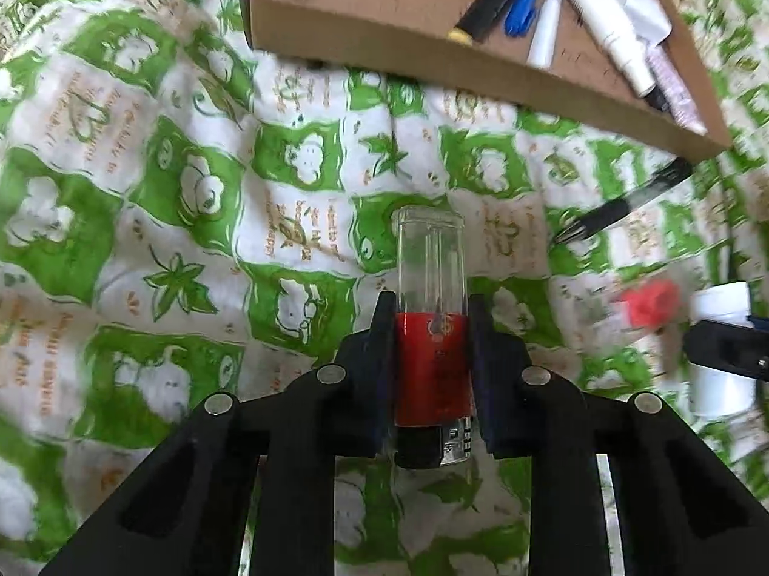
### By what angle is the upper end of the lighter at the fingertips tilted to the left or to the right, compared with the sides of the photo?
0°.

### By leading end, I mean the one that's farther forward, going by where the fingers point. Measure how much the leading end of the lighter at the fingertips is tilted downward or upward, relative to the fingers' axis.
49° up.

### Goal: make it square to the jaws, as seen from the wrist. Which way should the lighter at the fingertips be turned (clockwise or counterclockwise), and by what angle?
0°.

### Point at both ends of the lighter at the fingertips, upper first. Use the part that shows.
(431, 206) and (432, 468)

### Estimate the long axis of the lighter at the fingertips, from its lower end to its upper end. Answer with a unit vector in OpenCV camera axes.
(0.04, -0.98, 0.22)

